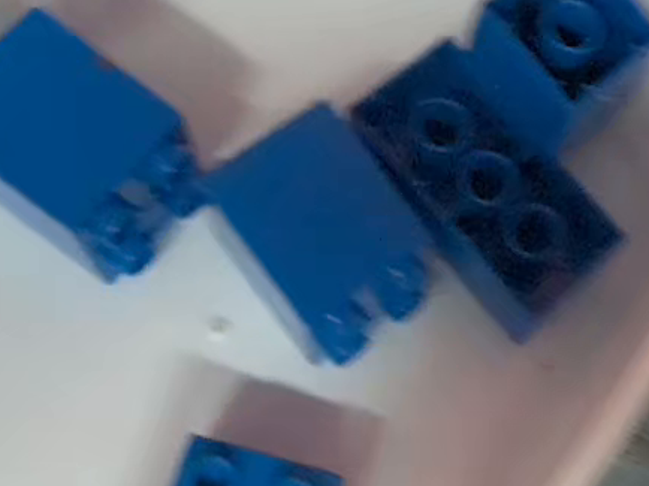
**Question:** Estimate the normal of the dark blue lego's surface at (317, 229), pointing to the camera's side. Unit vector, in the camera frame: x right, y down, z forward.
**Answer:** x=-0.06, y=-0.32, z=-0.95

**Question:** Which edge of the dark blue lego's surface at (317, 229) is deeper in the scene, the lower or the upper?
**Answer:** upper

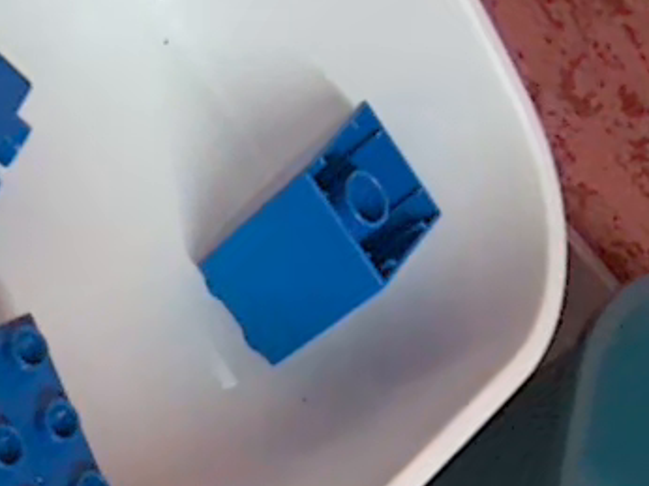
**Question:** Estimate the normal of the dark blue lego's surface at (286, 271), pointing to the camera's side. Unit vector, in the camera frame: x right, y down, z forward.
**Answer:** x=-0.44, y=0.47, z=-0.76

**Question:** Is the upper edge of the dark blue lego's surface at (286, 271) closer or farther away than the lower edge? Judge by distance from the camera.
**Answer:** closer

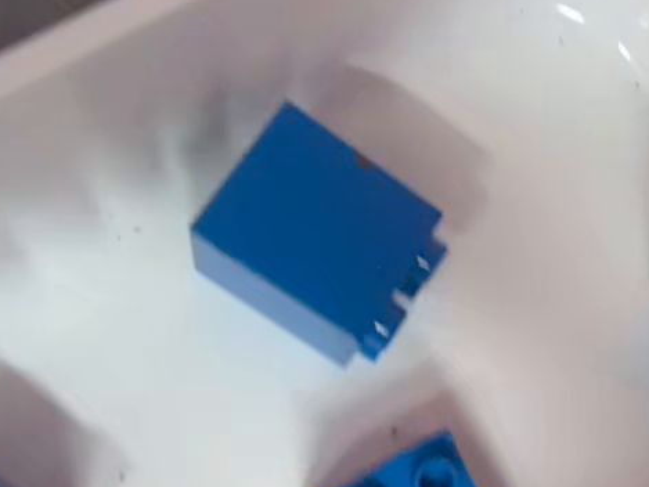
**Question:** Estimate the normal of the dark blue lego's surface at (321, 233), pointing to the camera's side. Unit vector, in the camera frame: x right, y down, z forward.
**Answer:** x=0.09, y=-0.23, z=-0.97

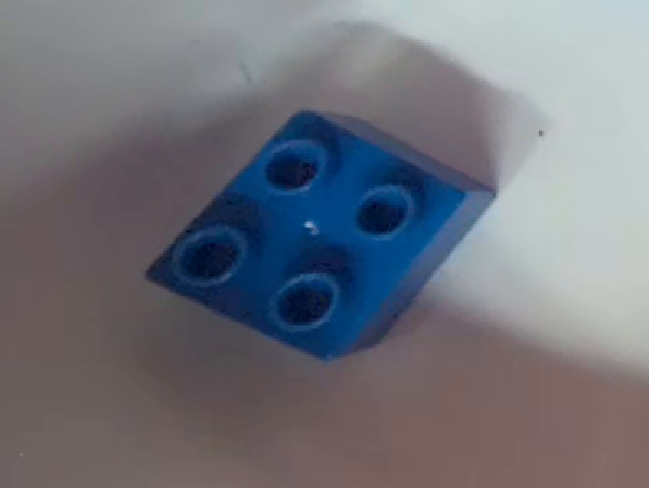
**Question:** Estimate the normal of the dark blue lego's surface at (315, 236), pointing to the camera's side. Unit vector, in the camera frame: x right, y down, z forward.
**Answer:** x=-0.33, y=-0.04, z=-0.94

